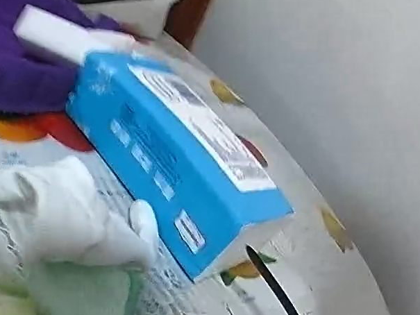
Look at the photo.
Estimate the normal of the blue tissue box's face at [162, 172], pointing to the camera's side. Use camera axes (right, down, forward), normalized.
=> x=-0.55, y=0.07, z=-0.83
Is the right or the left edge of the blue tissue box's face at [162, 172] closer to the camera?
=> the right edge
